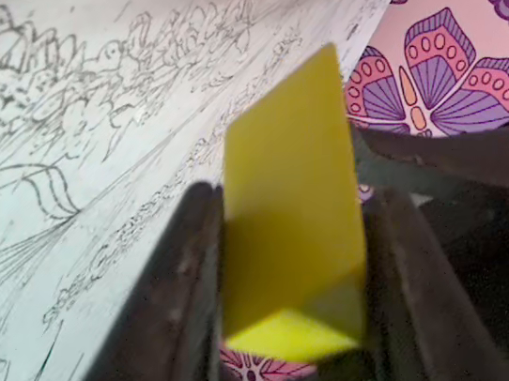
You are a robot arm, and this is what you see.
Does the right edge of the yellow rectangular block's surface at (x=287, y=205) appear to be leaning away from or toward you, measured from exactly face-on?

toward me

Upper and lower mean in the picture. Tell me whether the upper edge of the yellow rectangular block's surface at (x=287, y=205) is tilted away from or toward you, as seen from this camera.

away from me

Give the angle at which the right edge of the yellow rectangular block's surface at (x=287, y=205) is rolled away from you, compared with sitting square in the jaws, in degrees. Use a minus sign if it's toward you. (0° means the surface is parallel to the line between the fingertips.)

-35

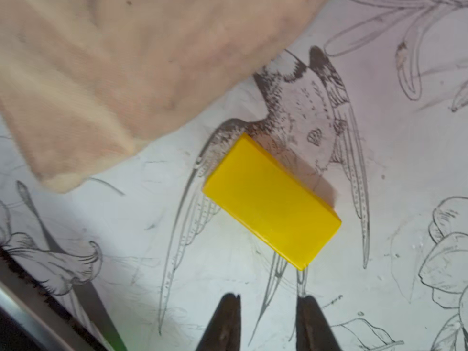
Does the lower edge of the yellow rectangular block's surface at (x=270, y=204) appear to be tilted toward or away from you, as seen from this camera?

away from me

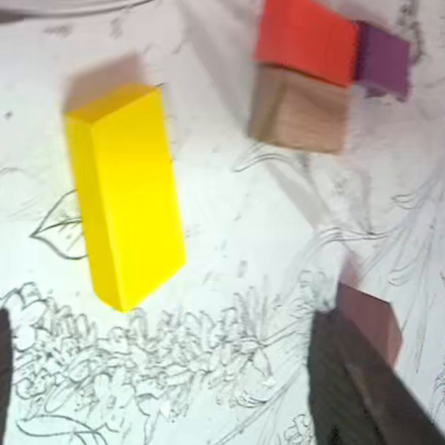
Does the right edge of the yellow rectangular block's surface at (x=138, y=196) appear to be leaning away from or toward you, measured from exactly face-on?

away from me

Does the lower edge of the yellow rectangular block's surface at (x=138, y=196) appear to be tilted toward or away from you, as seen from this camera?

away from me

